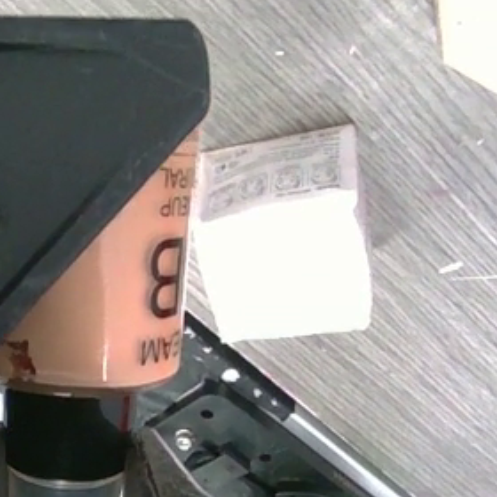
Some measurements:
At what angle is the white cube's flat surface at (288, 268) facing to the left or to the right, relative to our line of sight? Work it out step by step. Normal (right, down, forward): (-0.06, 0.56, -0.83)
Result: 2° left
